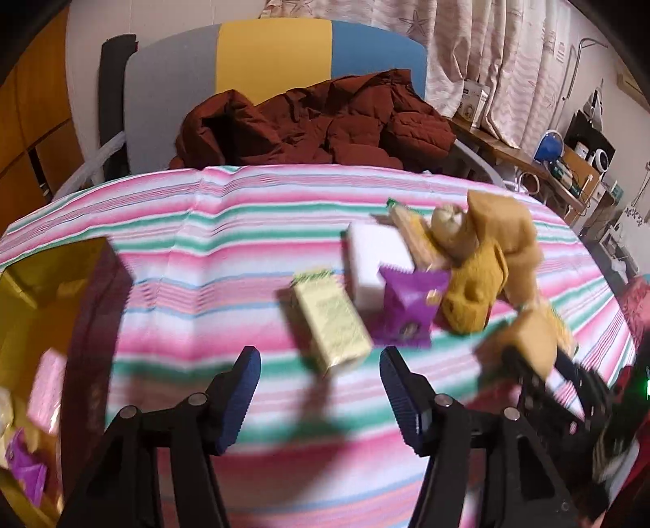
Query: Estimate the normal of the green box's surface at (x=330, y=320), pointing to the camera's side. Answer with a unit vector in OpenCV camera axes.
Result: (0.16, -0.66, -0.73)
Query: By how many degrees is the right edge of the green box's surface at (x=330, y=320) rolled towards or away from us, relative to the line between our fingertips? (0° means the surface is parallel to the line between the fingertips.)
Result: 7° away from us
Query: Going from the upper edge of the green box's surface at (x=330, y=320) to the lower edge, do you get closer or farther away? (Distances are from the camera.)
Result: closer
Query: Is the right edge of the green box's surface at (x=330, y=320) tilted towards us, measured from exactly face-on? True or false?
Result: false
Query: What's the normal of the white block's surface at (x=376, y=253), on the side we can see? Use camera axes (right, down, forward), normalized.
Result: (0.14, -0.68, -0.72)
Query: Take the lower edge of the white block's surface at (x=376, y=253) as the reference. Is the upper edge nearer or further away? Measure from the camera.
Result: further away
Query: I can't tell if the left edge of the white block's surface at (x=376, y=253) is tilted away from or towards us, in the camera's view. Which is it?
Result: towards us
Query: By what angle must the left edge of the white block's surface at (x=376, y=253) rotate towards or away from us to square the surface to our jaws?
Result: turn it 6° away from us
